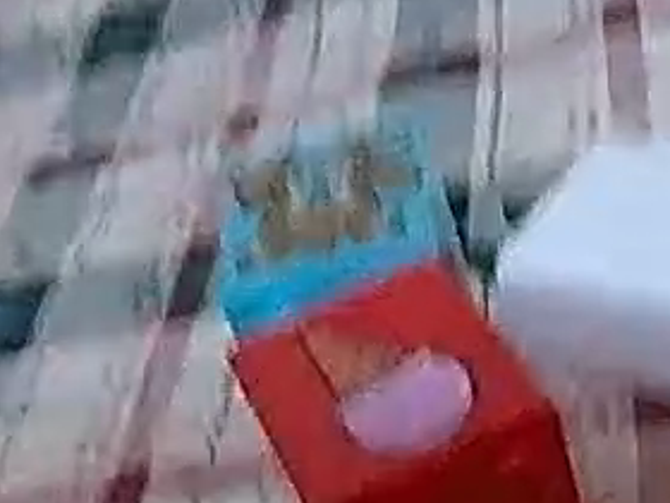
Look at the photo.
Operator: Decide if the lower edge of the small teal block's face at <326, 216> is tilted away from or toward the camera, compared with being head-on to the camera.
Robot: Toward
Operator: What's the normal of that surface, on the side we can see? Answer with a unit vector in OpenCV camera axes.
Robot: [-0.28, -0.79, -0.55]
